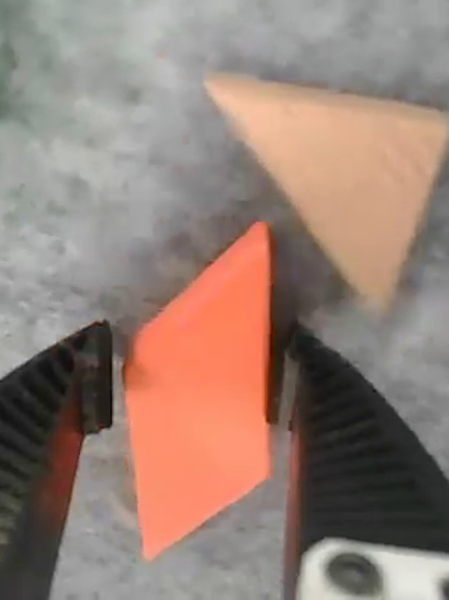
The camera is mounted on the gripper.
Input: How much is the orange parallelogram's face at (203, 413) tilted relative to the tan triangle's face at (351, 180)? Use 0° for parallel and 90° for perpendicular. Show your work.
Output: Normal (right, down, forward): x=0.00, y=0.53, z=-0.85
Other normal: x=0.01, y=0.56, z=-0.83
Result: 2°
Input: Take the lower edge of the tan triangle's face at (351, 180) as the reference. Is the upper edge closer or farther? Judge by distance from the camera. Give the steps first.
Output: Normal (right, down, forward): x=0.01, y=0.56, z=-0.83
Result: closer
